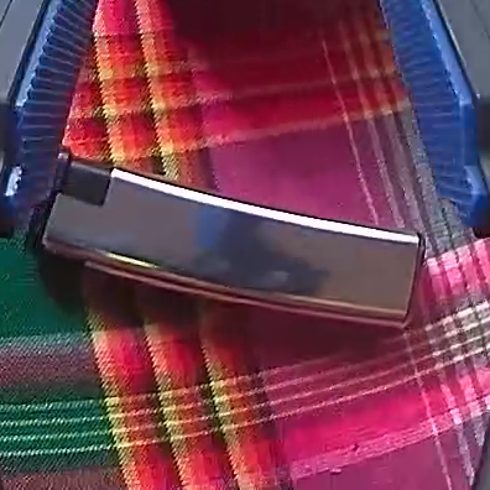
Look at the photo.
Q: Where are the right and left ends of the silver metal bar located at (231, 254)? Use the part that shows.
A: (414, 285) and (52, 203)
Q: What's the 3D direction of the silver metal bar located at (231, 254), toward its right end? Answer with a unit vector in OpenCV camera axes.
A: [0.95, 0.23, 0.23]
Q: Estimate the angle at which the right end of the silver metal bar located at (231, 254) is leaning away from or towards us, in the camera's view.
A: away by 13 degrees
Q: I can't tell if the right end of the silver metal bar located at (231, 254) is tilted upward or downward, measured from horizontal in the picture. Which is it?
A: down
